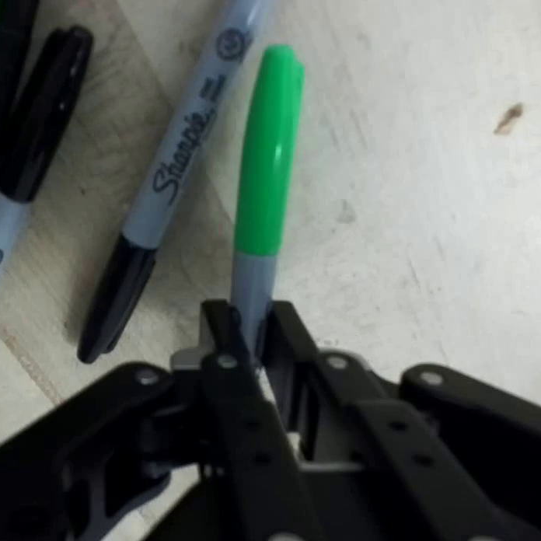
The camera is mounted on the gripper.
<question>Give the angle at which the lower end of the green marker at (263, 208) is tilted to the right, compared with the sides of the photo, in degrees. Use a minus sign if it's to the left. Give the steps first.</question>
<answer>Ends: lower (245, 358); upper (282, 45)
Result: -7</answer>
